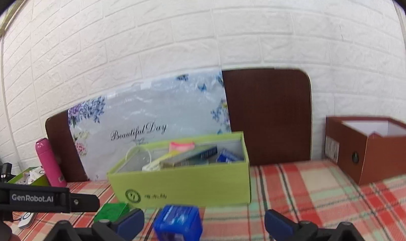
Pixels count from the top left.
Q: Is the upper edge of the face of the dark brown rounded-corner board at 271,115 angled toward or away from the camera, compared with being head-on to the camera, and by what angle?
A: 8 degrees toward the camera
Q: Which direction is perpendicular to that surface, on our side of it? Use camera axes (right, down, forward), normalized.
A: (-0.12, 0.17, -0.98)
